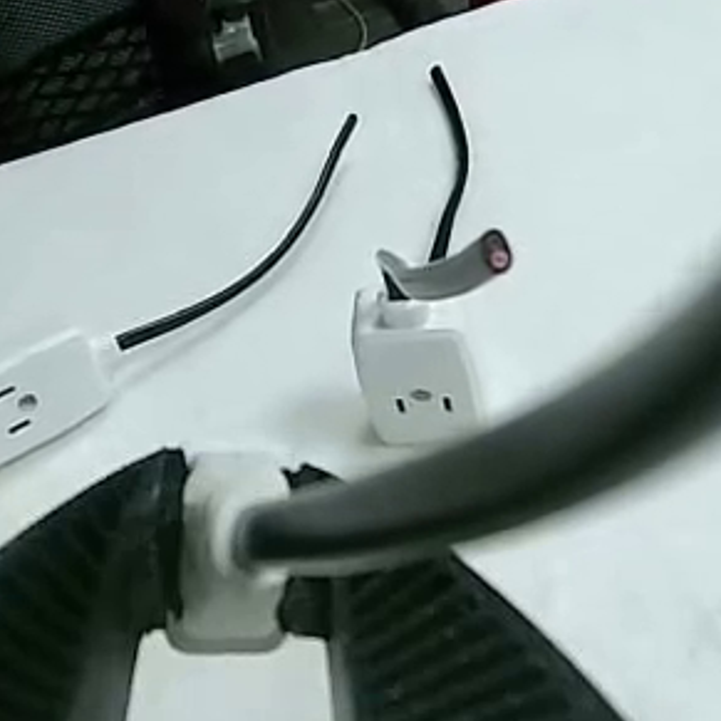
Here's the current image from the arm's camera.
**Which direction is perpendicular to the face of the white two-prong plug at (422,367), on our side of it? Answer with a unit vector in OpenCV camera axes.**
[-0.14, 0.76, -0.63]

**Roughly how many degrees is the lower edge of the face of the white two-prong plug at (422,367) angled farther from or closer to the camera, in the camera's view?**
50 degrees farther.

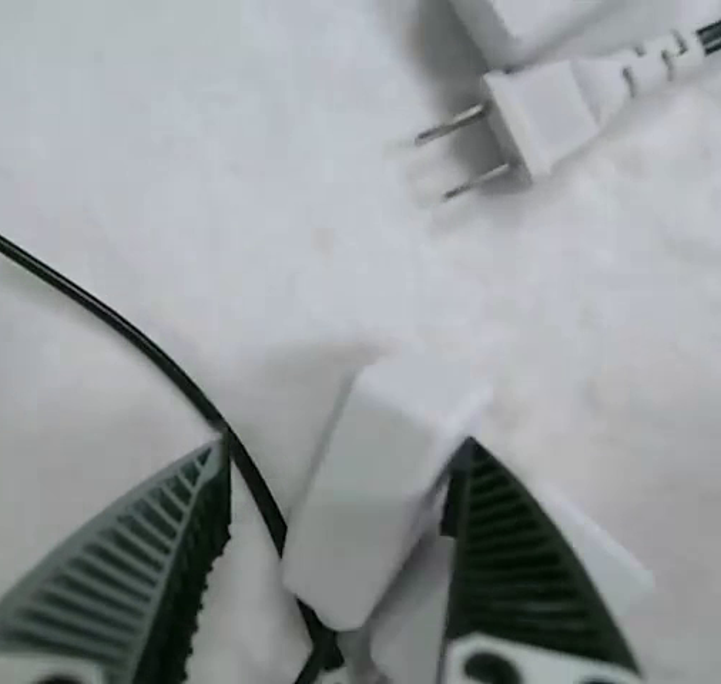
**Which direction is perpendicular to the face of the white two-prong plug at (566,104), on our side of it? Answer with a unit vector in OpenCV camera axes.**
[0.12, 0.08, -0.99]

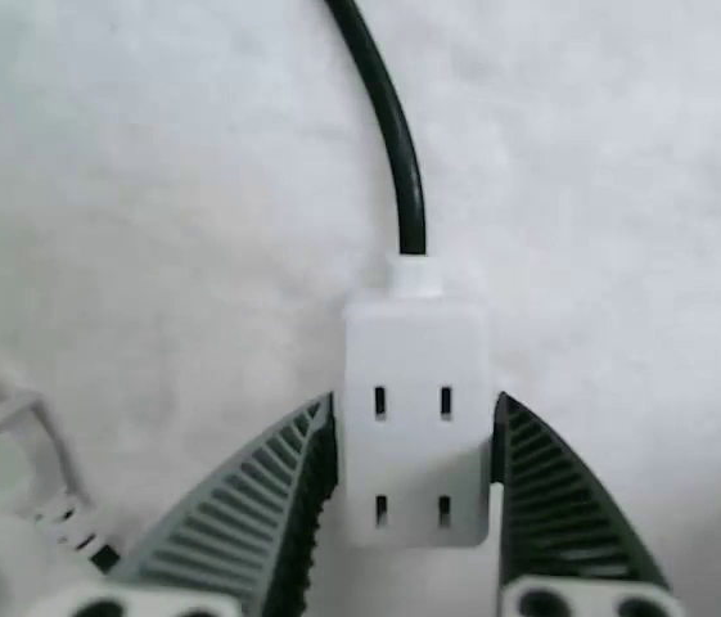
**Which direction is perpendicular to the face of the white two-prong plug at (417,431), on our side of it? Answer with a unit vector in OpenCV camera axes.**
[-0.09, 0.19, -0.98]

